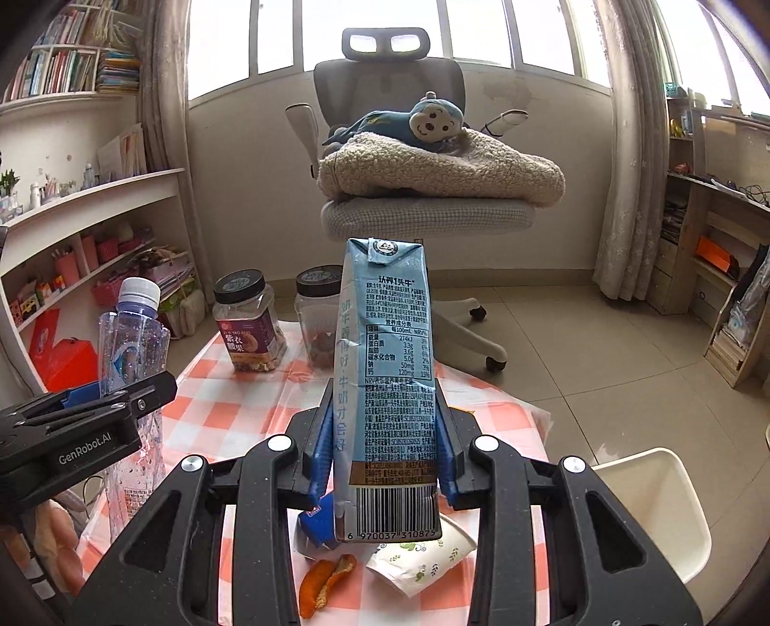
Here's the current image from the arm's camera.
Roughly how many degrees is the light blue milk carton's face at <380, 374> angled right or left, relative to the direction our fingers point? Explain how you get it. Normal (right, down, forward): (0.10, -0.43, -0.90)
Fingers: (0.00, -0.25, 0.97)
Result: Right by 7°.
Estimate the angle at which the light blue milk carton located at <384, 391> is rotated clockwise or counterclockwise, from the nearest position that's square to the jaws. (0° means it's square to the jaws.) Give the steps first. Ends: upper <378, 238>; lower <391, 542>
Axis, lower to upper (right, down, forward): (-0.04, -0.90, 0.43)
Fingers: (0.00, -0.25, 0.97)
Result: Counterclockwise by 3°.
